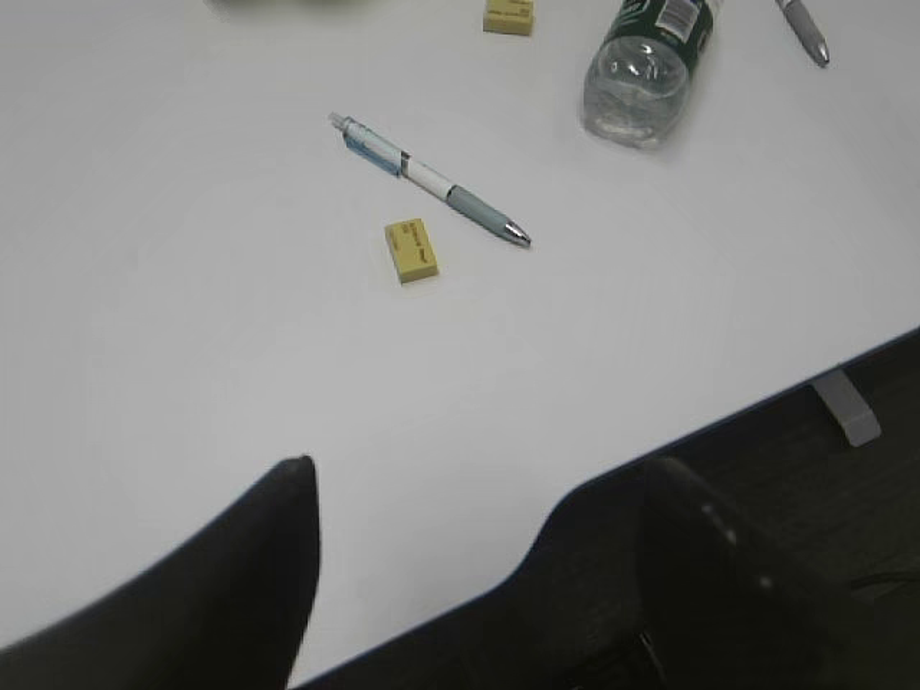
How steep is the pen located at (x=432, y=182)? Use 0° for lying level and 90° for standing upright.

1°.

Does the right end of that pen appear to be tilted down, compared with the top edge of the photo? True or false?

True.

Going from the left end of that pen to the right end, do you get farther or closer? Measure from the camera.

Closer.

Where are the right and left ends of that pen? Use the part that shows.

(x=531, y=242) and (x=327, y=119)

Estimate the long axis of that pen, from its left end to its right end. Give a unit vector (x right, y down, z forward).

(0.80, 0.54, -0.25)

